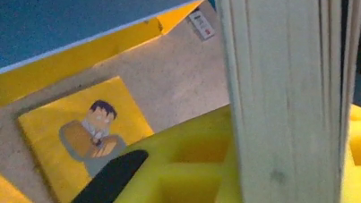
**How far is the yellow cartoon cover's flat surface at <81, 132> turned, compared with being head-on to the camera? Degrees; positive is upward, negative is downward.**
20

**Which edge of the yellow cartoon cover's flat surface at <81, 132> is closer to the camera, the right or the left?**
the left edge

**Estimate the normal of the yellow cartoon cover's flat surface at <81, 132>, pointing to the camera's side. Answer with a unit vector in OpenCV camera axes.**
[0.50, -0.38, -0.77]

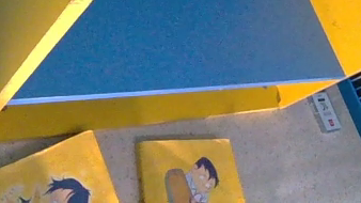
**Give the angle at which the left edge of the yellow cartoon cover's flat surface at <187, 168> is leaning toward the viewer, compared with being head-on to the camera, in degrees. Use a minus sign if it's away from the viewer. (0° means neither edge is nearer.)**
32

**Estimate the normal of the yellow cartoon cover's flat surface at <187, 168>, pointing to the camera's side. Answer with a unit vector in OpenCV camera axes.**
[0.50, -0.34, -0.80]

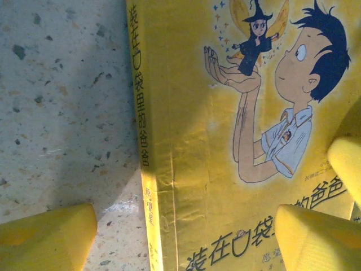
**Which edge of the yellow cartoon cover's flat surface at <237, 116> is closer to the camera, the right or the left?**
the left edge

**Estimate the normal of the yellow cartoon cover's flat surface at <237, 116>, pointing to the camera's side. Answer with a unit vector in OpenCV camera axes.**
[0.42, 0.23, -0.88]

